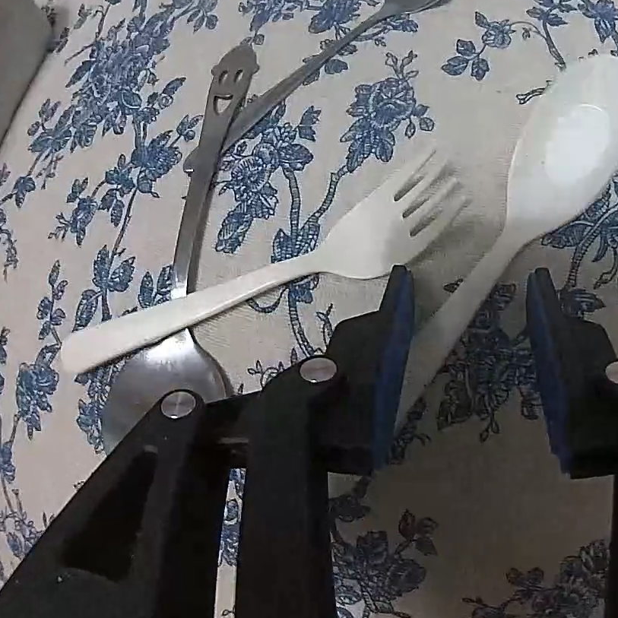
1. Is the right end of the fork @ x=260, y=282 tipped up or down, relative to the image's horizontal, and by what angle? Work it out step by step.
Ends: right x=467, y=197; left x=59, y=360
Result: up by 22 degrees
